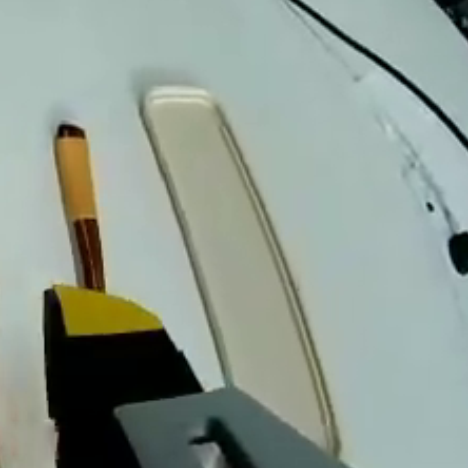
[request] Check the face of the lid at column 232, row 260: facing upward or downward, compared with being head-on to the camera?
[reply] upward
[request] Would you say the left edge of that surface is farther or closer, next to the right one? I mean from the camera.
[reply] closer
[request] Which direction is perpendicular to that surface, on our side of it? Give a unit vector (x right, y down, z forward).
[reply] (0.52, -0.42, -0.74)
